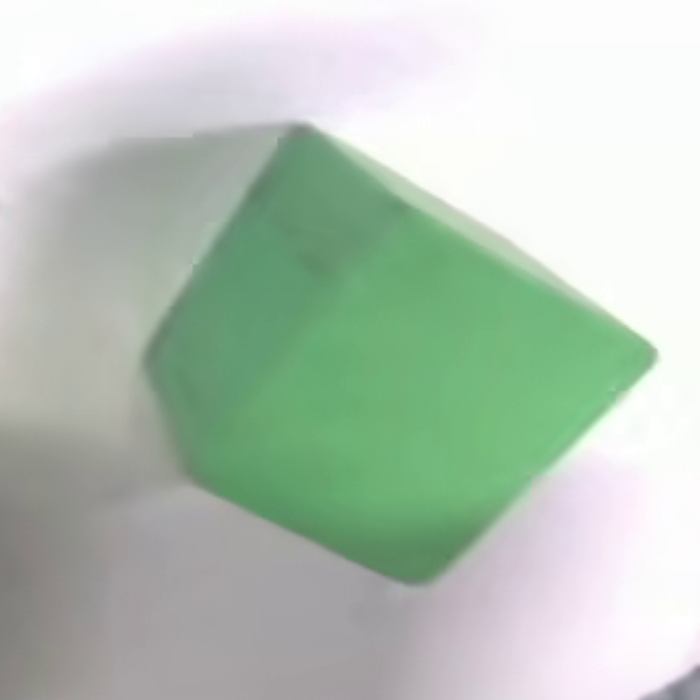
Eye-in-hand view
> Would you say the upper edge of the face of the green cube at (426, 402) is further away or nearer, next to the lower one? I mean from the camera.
Nearer.
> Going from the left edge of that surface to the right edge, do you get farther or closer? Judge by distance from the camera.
Farther.
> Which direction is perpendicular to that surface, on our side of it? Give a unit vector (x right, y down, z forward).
[0.25, 0.37, -0.90]
